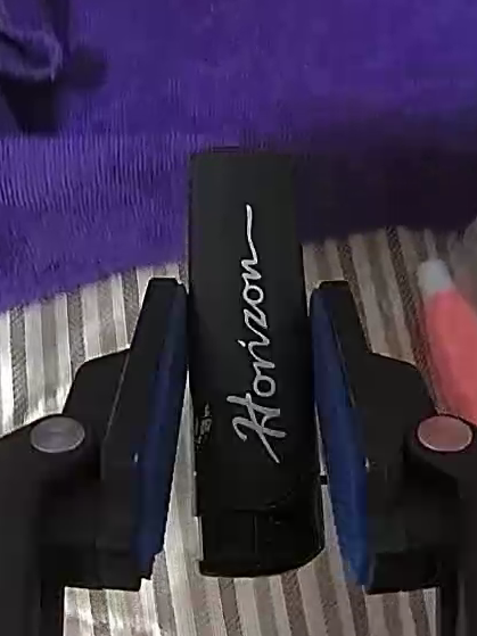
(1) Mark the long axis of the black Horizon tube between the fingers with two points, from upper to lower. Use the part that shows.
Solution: <235, 150> and <260, 577>
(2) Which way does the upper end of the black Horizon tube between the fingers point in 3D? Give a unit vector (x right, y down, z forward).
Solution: (-0.05, -0.95, 0.30)
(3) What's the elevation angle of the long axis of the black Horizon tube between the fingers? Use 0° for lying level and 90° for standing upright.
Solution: 1 deg.
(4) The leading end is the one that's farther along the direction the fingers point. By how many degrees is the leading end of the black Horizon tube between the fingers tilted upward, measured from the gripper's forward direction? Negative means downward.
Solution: 41
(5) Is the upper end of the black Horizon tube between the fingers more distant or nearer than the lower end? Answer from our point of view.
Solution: More distant.
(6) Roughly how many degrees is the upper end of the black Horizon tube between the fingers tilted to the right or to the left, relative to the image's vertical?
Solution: Left by 3 deg.
